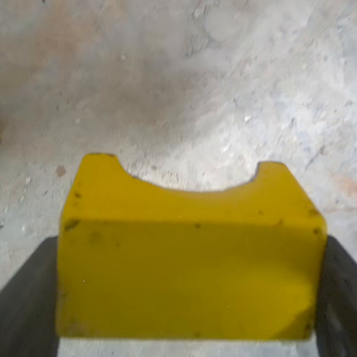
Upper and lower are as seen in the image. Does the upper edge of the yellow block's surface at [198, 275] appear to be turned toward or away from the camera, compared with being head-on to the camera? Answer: toward
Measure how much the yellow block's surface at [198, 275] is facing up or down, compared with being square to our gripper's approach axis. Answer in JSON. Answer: {"direction": "up", "degrees": 21}
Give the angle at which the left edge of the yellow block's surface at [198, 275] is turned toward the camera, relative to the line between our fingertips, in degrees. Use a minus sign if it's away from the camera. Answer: 2
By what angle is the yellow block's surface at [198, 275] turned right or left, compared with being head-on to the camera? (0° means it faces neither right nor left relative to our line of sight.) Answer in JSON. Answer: {"direction": "right", "degrees": 6}
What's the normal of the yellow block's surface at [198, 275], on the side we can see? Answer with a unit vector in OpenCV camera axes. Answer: x=0.03, y=0.42, z=-0.91
